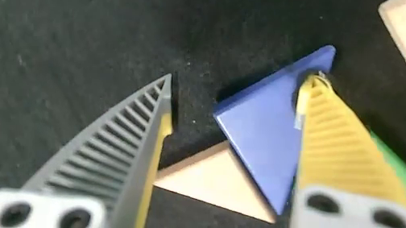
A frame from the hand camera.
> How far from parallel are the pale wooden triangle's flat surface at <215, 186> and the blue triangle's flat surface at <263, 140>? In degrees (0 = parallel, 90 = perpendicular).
7 deg
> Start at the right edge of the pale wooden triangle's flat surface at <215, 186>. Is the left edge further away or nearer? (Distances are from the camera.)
further away
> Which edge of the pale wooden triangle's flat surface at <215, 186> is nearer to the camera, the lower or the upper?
the upper edge
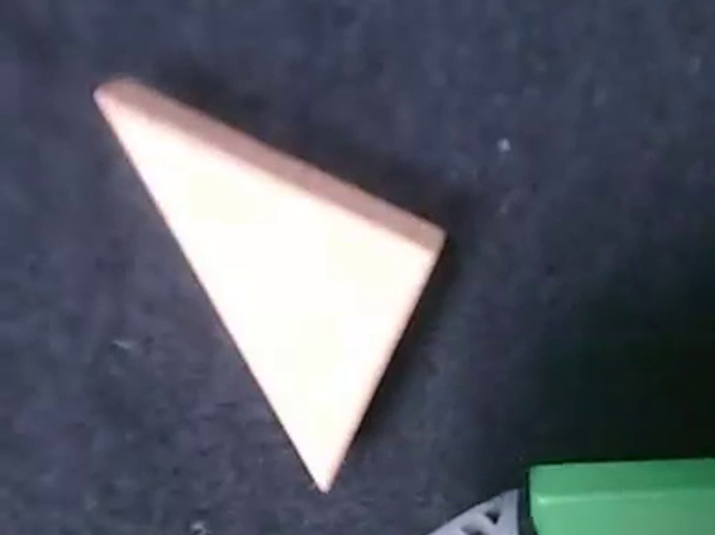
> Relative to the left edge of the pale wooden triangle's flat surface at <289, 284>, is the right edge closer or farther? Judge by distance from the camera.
closer
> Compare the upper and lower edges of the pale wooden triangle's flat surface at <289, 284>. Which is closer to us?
the upper edge
